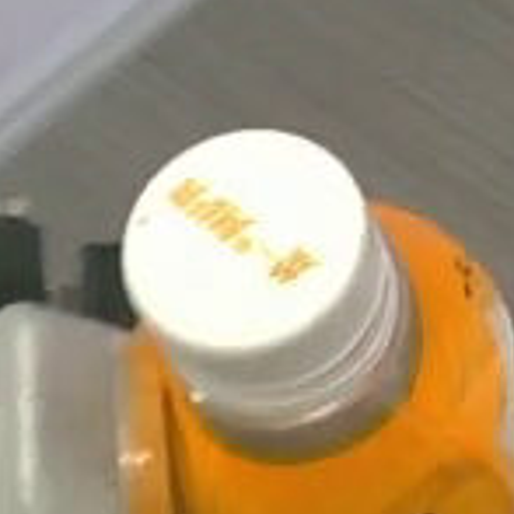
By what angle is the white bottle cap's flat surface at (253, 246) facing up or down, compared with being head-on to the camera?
29° up
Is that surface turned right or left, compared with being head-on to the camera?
left
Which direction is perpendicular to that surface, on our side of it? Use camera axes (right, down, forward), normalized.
(-0.25, -0.46, -0.85)
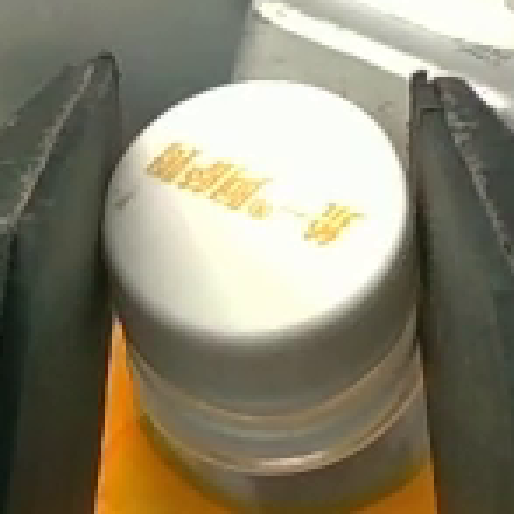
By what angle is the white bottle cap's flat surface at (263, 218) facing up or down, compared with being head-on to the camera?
32° up
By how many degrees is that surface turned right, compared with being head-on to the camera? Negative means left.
-6
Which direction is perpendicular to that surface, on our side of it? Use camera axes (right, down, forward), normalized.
(-0.09, -0.50, -0.86)
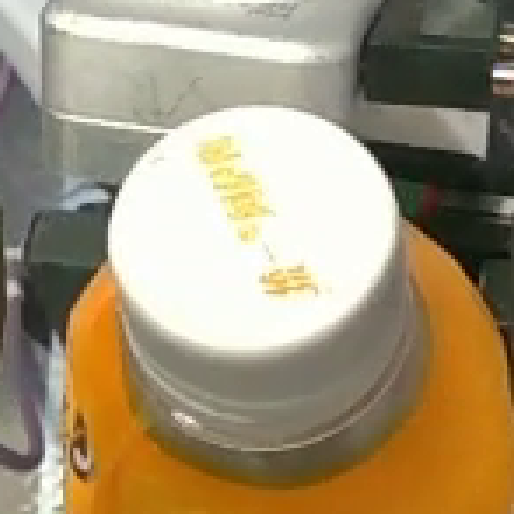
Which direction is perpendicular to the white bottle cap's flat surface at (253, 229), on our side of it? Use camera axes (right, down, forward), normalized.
(-0.07, -0.47, -0.88)
